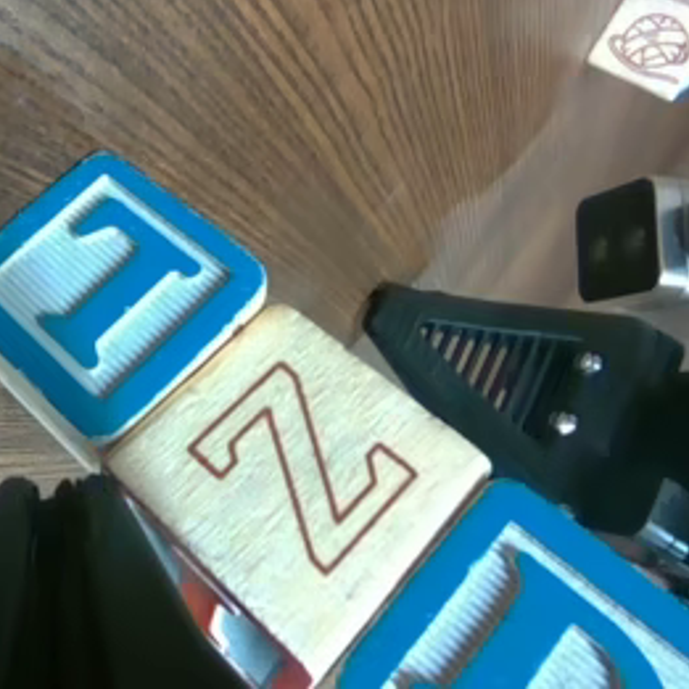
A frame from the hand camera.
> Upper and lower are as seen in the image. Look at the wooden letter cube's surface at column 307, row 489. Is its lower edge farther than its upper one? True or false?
false
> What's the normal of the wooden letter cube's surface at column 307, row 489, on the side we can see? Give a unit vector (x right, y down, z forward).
[0.14, -0.46, -0.88]
